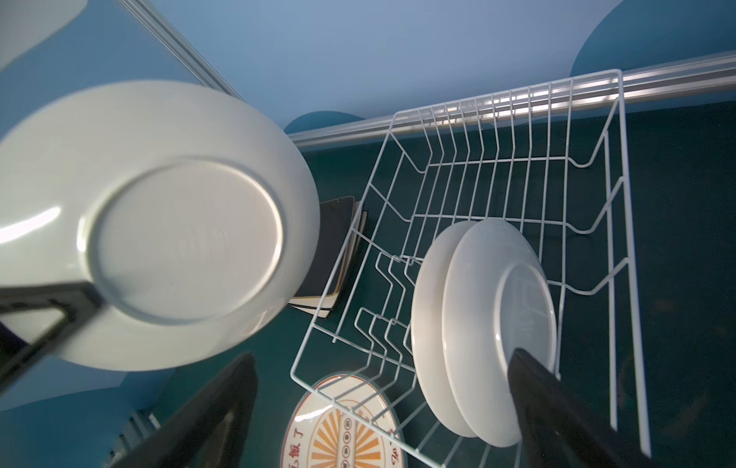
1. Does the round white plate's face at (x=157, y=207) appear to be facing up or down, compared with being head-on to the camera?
down
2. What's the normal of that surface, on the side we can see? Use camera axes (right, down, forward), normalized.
x=0.50, y=0.24, z=-0.83
